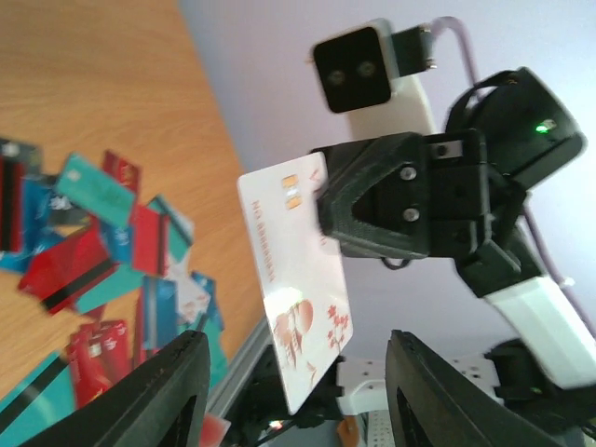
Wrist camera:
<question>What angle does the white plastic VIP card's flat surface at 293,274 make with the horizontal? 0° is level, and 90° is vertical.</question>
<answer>18°</answer>
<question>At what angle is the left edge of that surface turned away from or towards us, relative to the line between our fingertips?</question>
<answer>56° towards us</answer>
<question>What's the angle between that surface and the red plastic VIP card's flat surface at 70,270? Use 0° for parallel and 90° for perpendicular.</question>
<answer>18°</answer>
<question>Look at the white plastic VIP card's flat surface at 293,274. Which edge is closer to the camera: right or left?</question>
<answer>the left edge</answer>
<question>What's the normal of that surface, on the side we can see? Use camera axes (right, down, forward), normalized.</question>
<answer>x=0.83, y=-0.02, z=-0.56</answer>
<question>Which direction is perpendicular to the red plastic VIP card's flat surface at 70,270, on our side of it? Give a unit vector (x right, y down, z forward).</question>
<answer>x=0.89, y=-0.26, z=-0.37</answer>
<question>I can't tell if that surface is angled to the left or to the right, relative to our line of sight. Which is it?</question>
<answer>to the right</answer>
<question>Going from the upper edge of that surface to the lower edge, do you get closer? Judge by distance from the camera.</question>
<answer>yes</answer>
